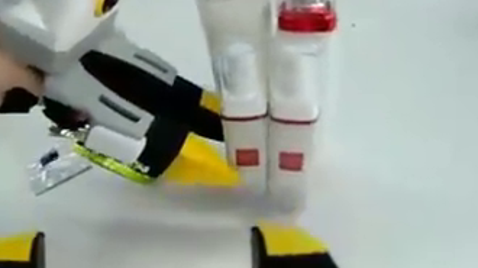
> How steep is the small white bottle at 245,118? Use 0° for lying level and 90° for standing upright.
83 degrees
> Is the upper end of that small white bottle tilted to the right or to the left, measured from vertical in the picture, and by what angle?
5 degrees to the left
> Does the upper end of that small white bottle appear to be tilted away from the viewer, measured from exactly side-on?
no
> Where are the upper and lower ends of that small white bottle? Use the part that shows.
236,42 and 250,194
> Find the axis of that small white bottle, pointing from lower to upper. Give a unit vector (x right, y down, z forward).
[-0.09, -0.84, -0.53]
